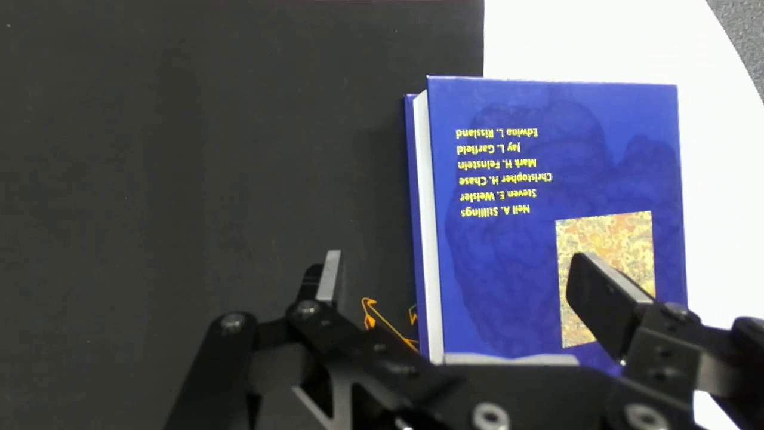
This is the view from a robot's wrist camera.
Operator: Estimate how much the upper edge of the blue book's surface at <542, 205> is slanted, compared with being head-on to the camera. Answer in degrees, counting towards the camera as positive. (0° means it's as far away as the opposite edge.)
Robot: -1
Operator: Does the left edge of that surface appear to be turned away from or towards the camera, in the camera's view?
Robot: towards
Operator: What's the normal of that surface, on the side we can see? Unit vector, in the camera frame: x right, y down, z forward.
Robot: (0.32, 0.00, -0.95)
